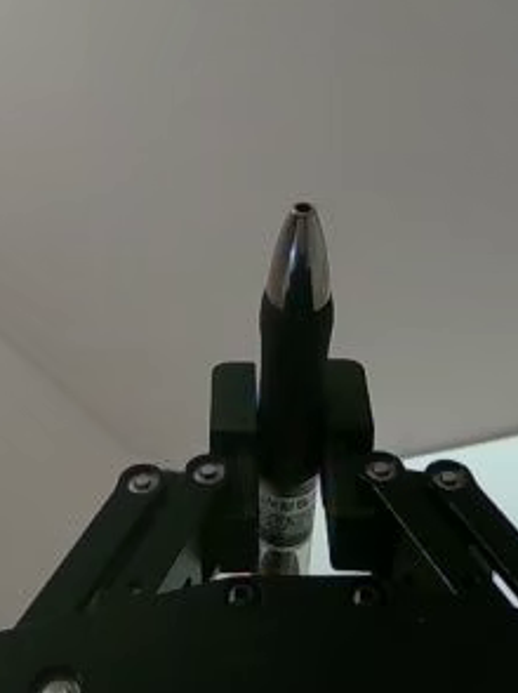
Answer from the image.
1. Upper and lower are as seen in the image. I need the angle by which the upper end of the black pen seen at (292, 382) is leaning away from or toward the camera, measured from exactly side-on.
toward by 36 degrees
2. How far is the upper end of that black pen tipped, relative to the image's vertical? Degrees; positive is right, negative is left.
5
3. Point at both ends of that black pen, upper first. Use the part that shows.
(307, 203) and (277, 574)
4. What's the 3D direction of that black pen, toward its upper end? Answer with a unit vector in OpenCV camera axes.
[0.06, -0.84, -0.53]
